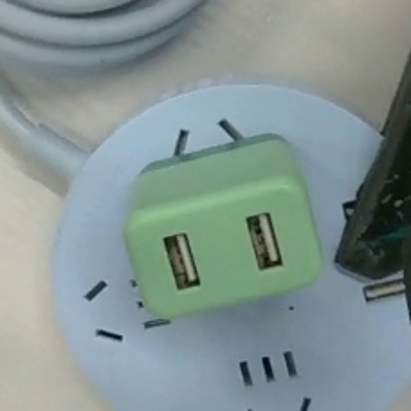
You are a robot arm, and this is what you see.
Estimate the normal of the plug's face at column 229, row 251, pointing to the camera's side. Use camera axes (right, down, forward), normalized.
(-0.01, 0.19, -0.98)

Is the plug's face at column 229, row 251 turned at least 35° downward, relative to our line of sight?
no

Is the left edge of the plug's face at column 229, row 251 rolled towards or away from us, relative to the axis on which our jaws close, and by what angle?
away from us by 2°

